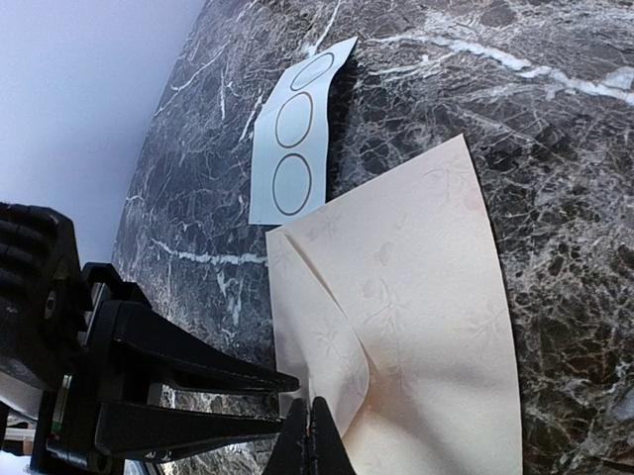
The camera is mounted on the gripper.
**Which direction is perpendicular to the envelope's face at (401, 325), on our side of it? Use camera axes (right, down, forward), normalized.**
x=-0.71, y=-0.21, z=-0.67

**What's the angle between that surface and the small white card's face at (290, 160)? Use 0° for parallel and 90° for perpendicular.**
11°

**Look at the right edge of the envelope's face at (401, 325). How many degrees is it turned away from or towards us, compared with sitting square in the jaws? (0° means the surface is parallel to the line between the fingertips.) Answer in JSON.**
{"direction": "towards", "degrees": 46}

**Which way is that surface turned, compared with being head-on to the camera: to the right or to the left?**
Left

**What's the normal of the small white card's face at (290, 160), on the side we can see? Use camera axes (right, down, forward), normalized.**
x=-0.73, y=-0.02, z=-0.68

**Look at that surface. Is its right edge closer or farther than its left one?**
Closer

